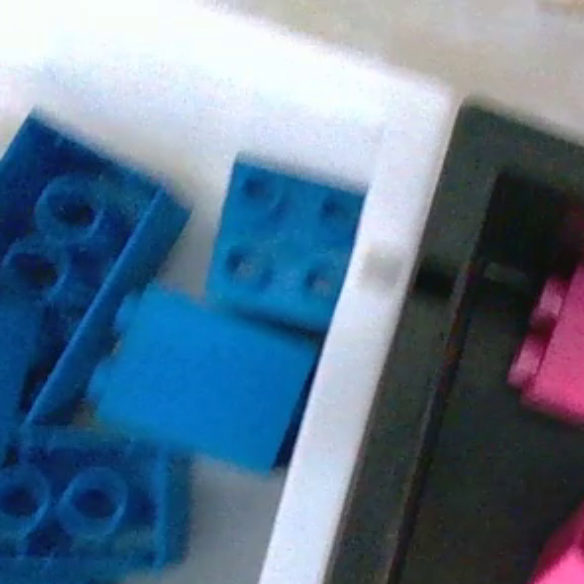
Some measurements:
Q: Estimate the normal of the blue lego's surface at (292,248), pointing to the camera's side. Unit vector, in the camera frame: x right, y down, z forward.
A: x=-0.27, y=-0.17, z=-0.95
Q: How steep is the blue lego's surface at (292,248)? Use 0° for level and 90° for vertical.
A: 6 degrees
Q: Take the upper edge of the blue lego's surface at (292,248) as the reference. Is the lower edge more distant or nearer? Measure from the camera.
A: nearer
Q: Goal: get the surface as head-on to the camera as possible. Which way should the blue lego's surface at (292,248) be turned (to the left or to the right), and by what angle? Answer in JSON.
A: {"turn": "right", "degrees": 16}
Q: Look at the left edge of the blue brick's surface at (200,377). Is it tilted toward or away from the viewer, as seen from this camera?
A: away
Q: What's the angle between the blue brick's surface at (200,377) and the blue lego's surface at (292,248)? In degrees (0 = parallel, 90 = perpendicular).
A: 6 degrees
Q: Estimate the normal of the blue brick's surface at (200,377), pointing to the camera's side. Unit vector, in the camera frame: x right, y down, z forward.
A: x=-0.17, y=-0.19, z=-0.97
